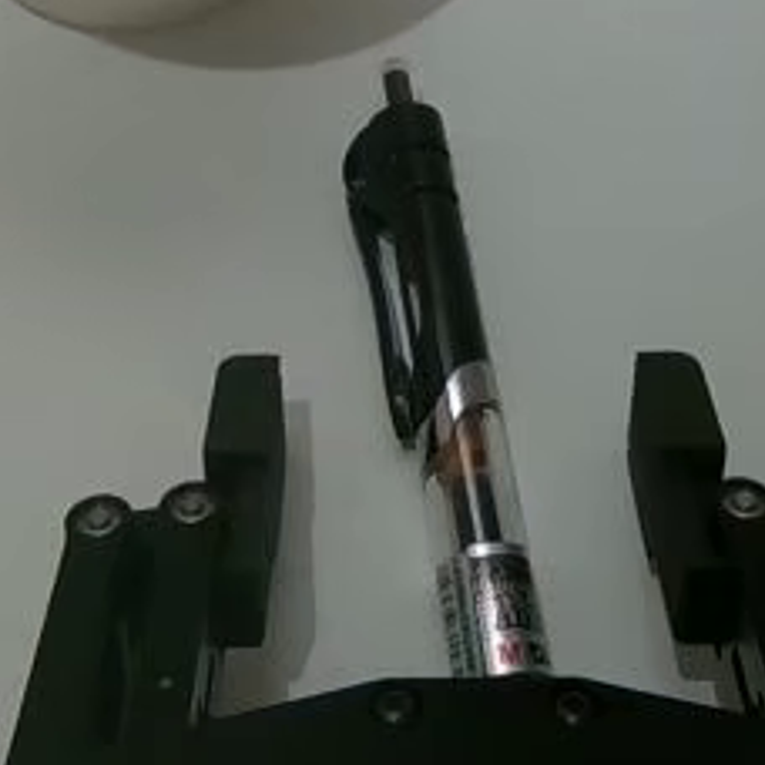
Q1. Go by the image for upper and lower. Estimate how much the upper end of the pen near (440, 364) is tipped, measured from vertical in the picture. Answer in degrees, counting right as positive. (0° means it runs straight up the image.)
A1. -13

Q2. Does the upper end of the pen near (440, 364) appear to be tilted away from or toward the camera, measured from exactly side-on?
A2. Away from the camera

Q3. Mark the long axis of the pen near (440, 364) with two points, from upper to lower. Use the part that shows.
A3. (373, 72) and (512, 679)

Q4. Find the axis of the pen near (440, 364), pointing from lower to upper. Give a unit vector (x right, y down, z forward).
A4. (-0.18, -0.88, 0.44)

